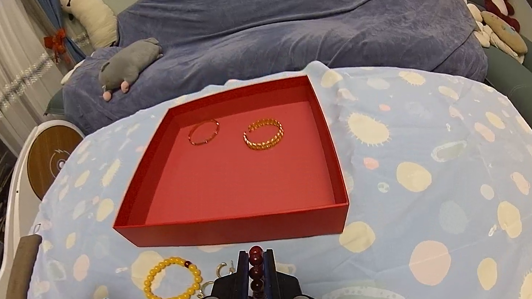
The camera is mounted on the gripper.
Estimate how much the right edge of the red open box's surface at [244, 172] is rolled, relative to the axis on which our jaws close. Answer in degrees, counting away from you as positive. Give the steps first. Normal (right, down, forward): [-0.22, -0.72, -0.66]
Line between the fingertips: [1.00, 0.01, 0.04]
Result: -14
